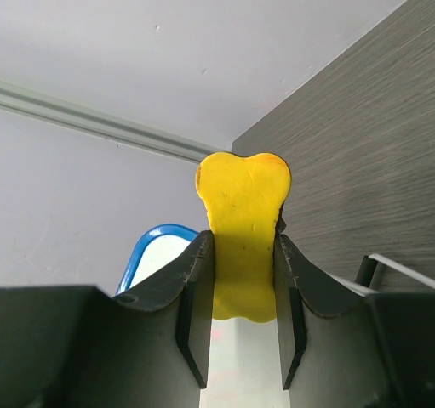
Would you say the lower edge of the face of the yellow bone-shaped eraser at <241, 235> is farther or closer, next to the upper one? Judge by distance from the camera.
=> Farther.
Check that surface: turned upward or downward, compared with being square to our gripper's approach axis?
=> Up.
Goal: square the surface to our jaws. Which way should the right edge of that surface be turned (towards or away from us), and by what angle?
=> Turn it away from us by 3 degrees.
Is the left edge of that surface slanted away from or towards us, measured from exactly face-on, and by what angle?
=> Away by 5 degrees.
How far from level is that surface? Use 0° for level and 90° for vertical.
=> 65 degrees.
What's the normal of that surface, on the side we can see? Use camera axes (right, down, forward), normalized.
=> [-0.15, 0.21, -0.97]
